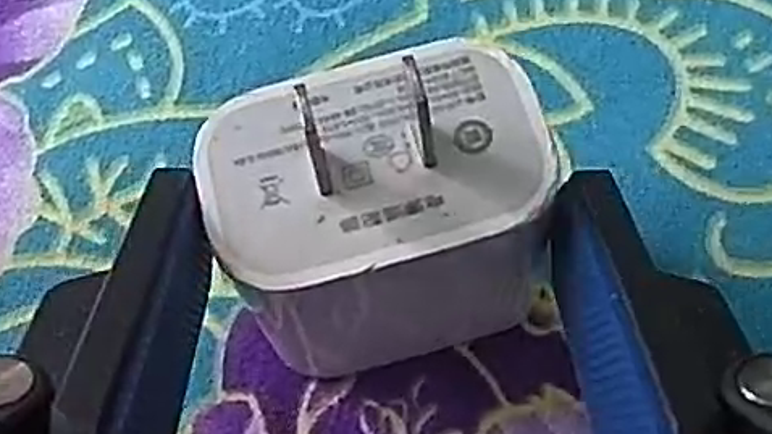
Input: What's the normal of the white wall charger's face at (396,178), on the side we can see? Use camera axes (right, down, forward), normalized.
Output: x=-0.08, y=-0.32, z=-0.95
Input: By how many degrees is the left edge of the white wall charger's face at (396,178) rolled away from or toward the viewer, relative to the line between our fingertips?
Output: 5 degrees away.
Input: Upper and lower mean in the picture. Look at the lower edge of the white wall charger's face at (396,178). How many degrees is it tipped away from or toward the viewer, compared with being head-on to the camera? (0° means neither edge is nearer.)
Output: 21 degrees toward.
